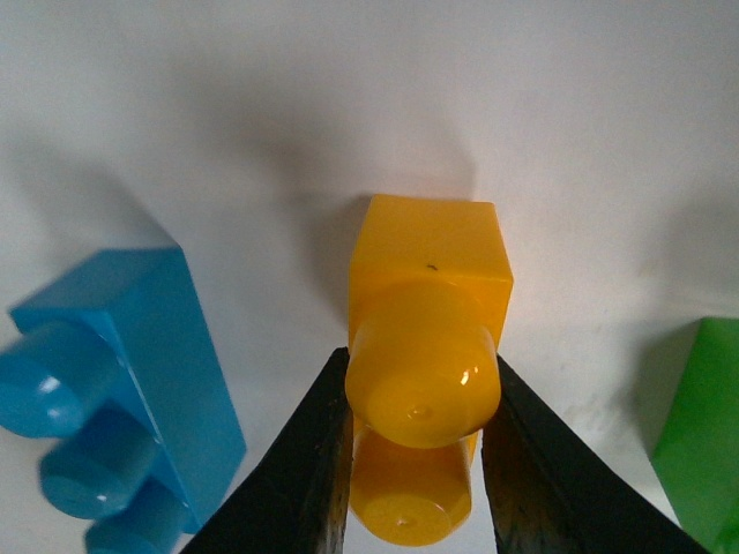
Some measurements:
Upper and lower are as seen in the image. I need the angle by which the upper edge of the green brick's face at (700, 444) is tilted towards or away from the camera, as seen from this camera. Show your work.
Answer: Normal (right, down, forward): (-0.99, -0.07, 0.14)
Result: away from the camera by 3°
